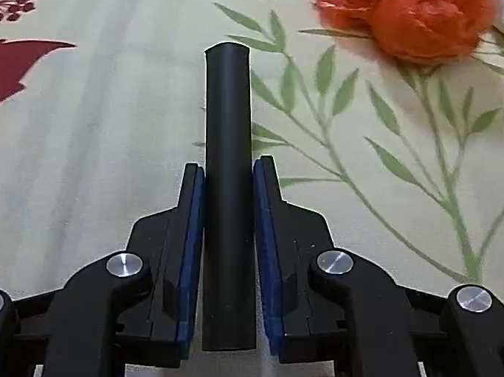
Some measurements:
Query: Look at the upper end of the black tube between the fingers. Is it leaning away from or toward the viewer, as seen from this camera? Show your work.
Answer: Ends: upper 227,42; lower 228,351
Axis, lower to upper (right, down, forward): x=-0.03, y=-0.93, z=0.37
Result: away
